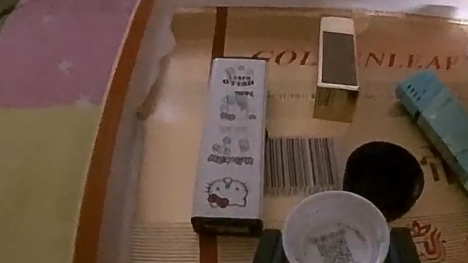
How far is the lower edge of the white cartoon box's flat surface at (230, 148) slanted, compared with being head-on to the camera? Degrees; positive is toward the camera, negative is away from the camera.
34

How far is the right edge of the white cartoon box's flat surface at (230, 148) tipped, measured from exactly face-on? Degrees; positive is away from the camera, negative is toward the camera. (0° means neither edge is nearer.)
-2

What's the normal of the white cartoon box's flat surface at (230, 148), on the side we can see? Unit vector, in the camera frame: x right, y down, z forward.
x=-0.01, y=-0.60, z=-0.80

